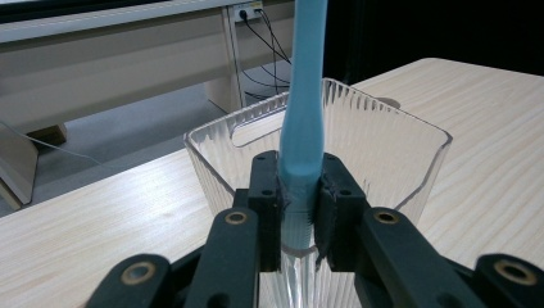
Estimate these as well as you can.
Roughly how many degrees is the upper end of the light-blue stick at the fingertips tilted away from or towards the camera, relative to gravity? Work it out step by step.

Ends: upper x=312, y=0; lower x=294, y=249
Axis, lower to upper (right, down, forward): x=0.03, y=-0.94, z=-0.34
Up: x=-0.09, y=-0.83, z=-0.54
Result: Away by 14°

